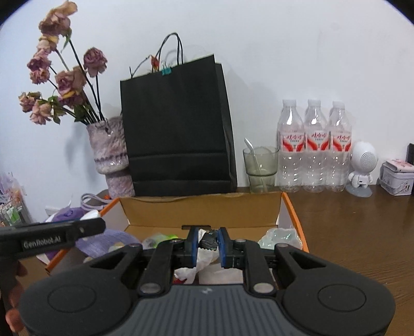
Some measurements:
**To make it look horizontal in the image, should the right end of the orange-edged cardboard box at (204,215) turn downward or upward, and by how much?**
Turn it 2° downward.

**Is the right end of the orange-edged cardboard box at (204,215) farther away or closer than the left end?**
Closer.

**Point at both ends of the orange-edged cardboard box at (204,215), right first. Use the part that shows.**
(307,208) and (100,216)

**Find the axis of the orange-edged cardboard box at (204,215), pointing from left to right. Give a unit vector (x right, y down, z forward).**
(0.97, -0.10, -0.22)

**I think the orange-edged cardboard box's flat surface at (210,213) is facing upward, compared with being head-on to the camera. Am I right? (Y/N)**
N

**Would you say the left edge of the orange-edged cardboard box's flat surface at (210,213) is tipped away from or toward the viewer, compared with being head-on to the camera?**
Away from the viewer.

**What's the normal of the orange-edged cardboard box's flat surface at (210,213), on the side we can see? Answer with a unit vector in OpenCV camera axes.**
(-0.18, 0.33, -0.93)

